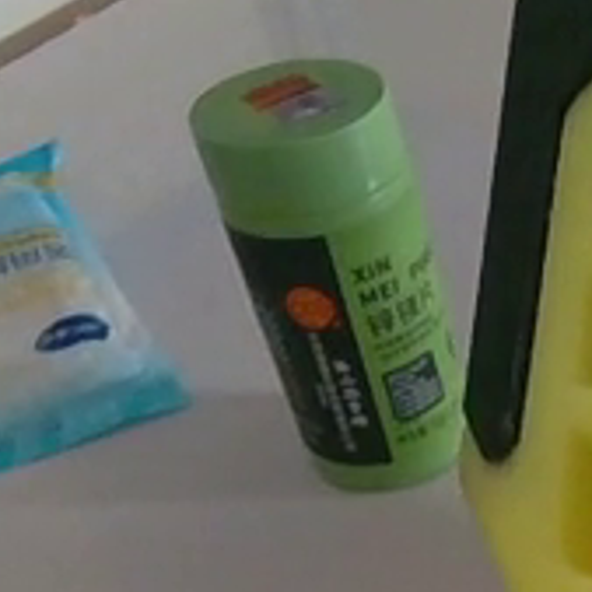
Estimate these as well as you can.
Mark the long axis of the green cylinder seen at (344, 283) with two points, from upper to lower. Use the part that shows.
(274, 64) and (409, 483)
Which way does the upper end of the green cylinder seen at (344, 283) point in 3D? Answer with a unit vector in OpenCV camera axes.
x=-0.26, y=-0.85, z=-0.46
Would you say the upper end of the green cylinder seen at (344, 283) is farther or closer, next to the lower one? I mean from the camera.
Closer
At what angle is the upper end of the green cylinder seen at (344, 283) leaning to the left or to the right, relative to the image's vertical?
To the left by 18°
